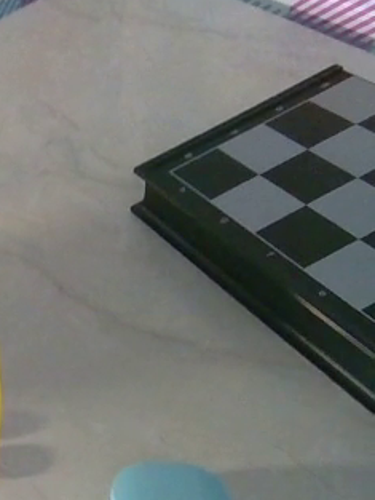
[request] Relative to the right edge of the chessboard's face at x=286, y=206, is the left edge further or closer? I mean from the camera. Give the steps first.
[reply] Normal (right, down, forward): x=0.10, y=-0.68, z=-0.73
Result: closer
